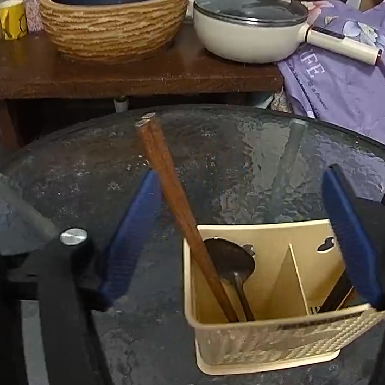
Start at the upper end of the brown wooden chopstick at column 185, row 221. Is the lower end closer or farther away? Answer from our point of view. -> Farther away
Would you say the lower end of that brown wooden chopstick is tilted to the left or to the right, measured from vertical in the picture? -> Right
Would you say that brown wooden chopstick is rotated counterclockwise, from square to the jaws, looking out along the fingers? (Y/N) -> Y
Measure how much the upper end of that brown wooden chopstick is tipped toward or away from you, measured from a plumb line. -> 14° away
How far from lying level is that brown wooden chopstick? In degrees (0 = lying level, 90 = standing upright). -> 68°
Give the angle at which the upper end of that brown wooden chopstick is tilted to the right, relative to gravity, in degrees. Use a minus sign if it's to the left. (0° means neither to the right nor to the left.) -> -18
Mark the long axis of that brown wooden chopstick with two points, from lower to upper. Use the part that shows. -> column 234, row 322 and column 144, row 115
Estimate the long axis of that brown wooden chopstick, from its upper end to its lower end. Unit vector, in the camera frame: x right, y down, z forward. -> x=0.30, y=0.80, z=0.52
